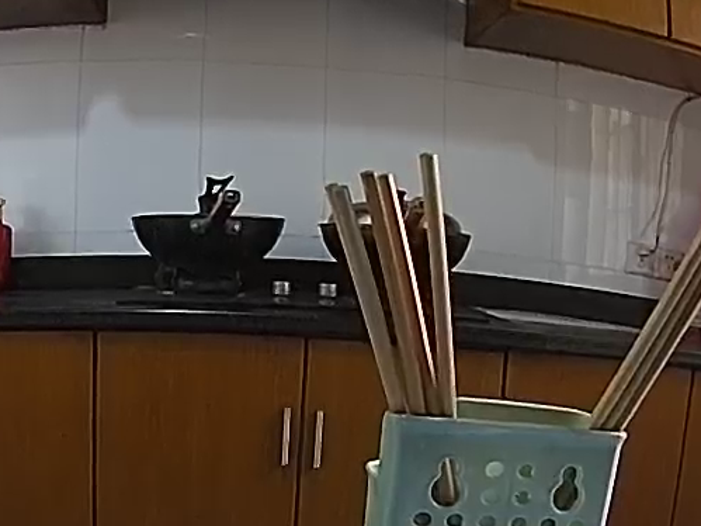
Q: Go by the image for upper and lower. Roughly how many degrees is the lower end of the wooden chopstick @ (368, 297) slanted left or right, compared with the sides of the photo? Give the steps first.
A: Ends: lower (400, 413); upper (334, 182)
Result: 16 degrees right.
